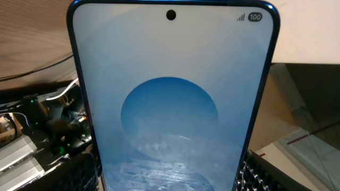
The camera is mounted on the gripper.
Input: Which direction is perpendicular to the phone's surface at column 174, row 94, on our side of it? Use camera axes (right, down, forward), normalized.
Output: [-0.04, 0.42, -0.91]
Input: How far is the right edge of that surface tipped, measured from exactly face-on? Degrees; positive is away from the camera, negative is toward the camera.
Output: -1
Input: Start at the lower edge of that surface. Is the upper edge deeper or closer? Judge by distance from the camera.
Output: Closer.
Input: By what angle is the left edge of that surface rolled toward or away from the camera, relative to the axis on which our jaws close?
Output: 2 deg away from the camera.
